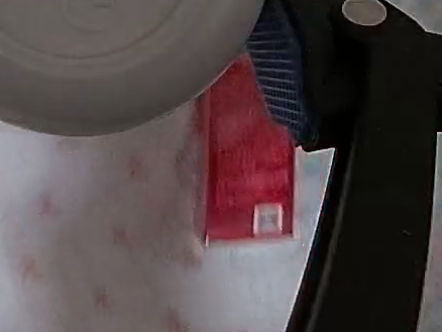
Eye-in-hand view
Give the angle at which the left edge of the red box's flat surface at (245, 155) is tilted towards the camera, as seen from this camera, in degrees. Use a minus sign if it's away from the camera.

0

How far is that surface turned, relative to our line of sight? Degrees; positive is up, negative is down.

-2

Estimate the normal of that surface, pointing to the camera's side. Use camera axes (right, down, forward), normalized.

(-0.03, 0.06, -1.00)

